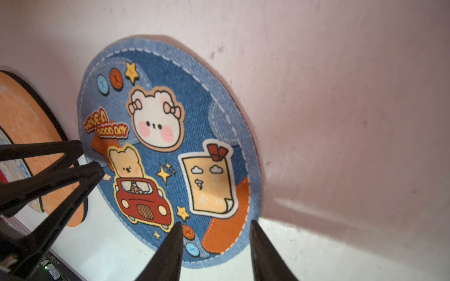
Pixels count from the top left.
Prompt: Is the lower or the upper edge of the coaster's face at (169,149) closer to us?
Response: The upper edge.

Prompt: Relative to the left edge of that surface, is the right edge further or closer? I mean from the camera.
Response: Closer.

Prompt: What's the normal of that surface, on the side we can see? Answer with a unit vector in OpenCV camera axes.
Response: [-0.37, 0.32, -0.87]

